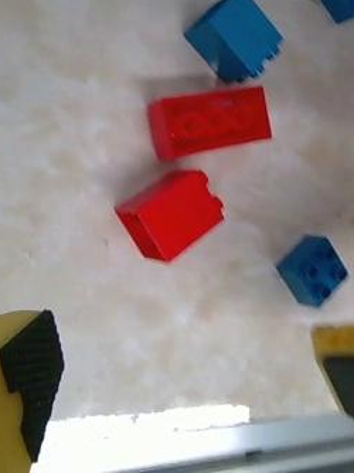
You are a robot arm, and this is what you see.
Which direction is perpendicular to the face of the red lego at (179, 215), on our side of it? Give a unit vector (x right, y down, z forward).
x=0.41, y=0.07, z=-0.91
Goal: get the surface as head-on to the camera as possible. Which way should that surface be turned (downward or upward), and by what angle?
Turn it 2° up.
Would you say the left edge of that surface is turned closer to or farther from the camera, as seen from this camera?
Closer.
